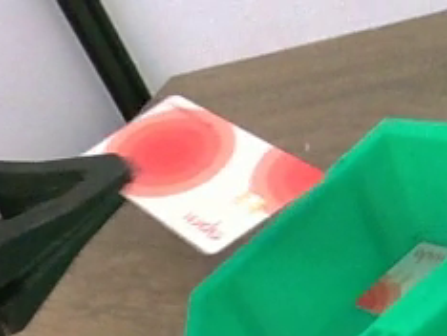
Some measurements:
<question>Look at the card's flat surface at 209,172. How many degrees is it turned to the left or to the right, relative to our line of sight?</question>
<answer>9° to the left</answer>
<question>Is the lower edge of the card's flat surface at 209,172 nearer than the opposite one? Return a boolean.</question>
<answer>true</answer>
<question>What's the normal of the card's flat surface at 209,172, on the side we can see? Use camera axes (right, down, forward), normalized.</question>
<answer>[-0.09, -0.76, -0.64]</answer>
